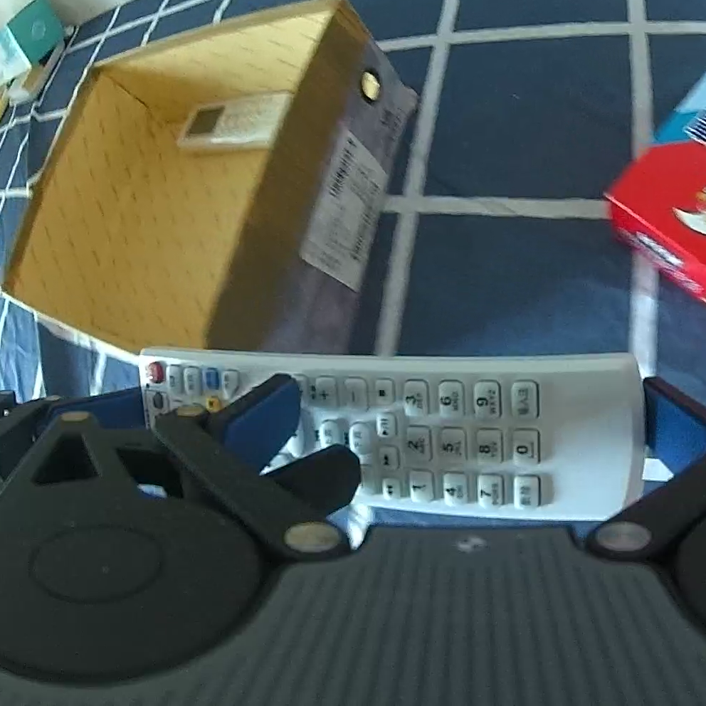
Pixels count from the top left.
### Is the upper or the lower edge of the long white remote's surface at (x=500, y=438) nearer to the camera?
The upper edge

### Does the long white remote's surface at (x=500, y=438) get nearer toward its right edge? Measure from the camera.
Yes

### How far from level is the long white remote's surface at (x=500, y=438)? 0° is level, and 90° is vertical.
18 degrees

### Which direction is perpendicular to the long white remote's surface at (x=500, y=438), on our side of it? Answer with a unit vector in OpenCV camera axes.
(-0.44, 0.14, -0.89)

